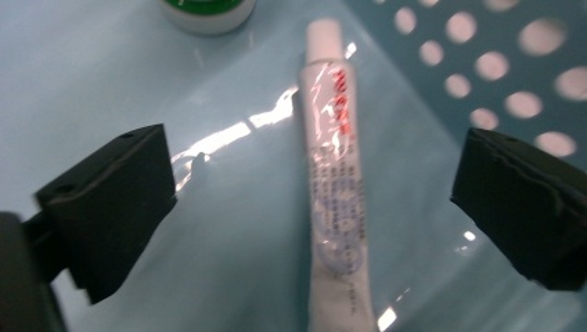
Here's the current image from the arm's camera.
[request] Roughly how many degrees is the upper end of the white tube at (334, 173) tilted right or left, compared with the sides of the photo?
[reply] Left by 4 deg.
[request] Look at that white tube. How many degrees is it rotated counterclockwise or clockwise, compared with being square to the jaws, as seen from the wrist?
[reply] Counterclockwise by 3 deg.
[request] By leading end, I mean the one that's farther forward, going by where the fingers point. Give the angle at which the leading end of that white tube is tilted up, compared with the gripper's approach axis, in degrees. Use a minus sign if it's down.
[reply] 68
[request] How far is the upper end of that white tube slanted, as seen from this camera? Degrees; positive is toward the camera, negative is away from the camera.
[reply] -3
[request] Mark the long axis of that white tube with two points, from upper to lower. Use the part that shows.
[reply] (324, 19) and (344, 331)
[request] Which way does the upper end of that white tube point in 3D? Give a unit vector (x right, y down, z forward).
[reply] x=-0.05, y=-1.00, z=0.07
